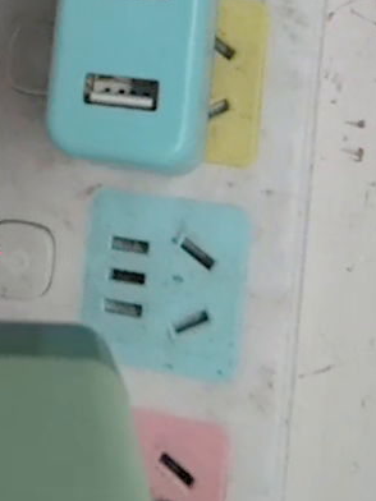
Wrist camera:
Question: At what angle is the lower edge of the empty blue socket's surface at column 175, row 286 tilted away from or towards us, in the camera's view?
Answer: Away by 8 degrees

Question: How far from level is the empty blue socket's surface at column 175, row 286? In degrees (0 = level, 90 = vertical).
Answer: 0 degrees

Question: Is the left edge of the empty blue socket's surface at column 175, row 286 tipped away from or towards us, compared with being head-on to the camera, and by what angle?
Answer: Away by 2 degrees

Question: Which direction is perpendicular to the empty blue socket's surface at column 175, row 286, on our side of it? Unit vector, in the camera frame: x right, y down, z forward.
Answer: [-0.02, 0.10, -0.99]

